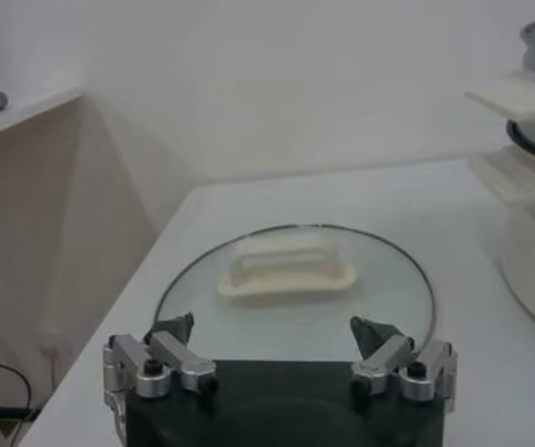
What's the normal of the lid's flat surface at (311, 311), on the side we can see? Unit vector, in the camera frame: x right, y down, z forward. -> x=-0.16, y=-0.84, z=-0.51
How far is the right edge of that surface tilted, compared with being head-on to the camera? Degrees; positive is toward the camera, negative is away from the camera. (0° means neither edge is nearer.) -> 8
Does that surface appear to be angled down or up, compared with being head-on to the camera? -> up
